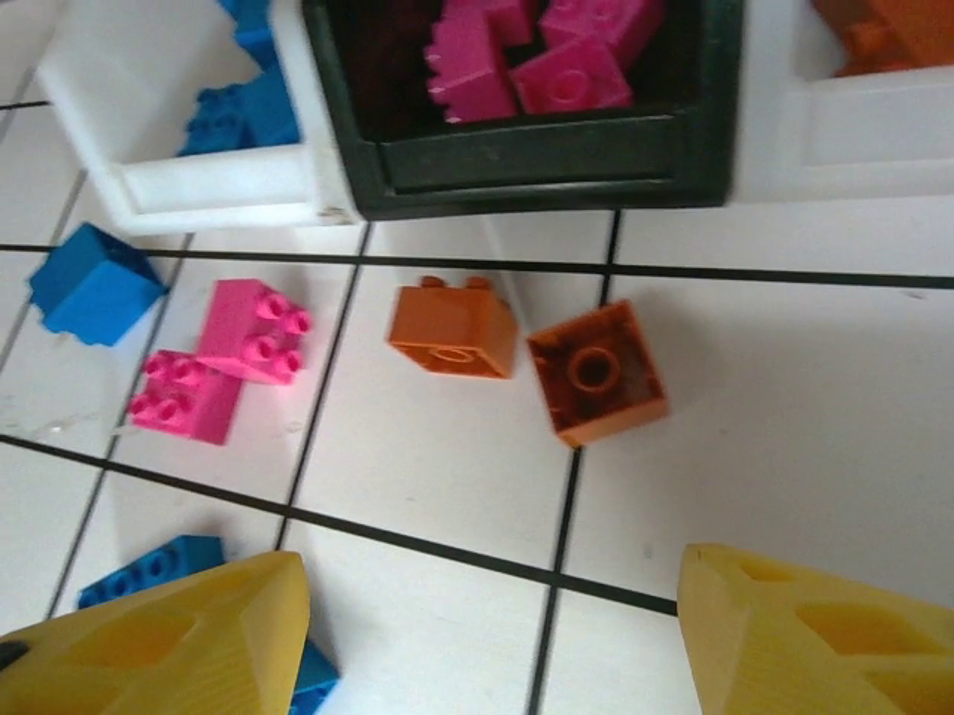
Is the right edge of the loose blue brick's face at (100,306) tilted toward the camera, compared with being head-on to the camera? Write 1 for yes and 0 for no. 0
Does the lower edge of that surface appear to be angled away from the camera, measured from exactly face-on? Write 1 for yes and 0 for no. 1
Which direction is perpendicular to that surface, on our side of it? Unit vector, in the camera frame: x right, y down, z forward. (0.62, 0.62, -0.47)
